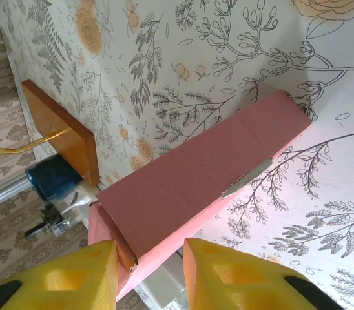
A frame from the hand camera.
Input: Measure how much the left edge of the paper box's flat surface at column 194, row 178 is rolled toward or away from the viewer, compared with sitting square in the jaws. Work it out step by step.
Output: Normal (right, down, forward): x=0.34, y=-0.50, z=-0.80
Line between the fingertips: x=0.99, y=-0.02, z=0.11
Result: toward by 15 deg
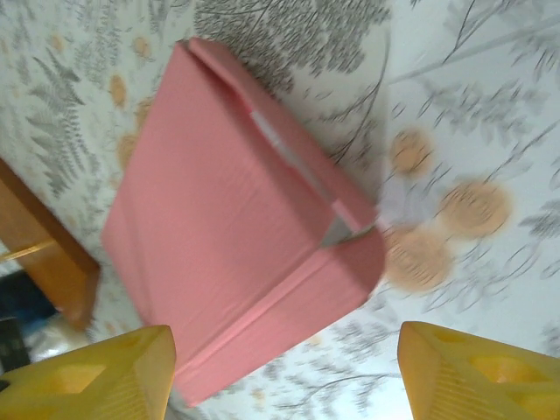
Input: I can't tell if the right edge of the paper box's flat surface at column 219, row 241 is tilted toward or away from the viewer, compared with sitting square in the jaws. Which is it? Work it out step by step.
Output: Normal (right, down, forward): x=-0.66, y=0.17, z=-0.73
Line between the fingertips: x=1.00, y=-0.02, z=-0.01
Result: toward
